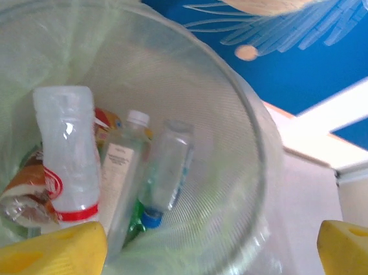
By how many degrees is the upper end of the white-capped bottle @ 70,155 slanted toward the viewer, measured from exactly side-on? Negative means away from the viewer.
2

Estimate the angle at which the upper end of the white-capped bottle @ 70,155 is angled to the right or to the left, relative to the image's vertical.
left by 8°

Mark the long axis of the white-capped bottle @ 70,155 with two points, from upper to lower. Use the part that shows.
61,86 and 80,224

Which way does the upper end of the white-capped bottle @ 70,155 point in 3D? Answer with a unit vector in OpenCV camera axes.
x=-0.12, y=-0.99, z=-0.03

